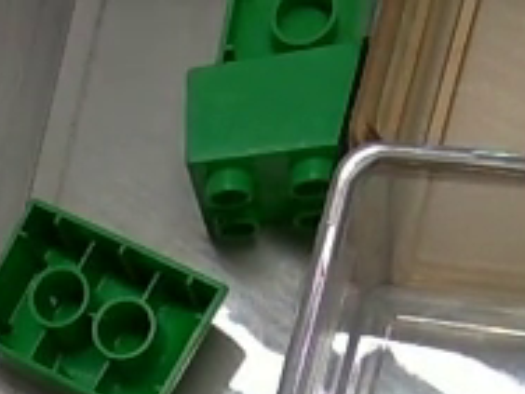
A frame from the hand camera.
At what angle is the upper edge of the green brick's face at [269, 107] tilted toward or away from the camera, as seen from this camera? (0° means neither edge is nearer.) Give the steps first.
Normal (right, down, forward): [-0.09, -0.41, -0.91]
Result: Away by 28 deg
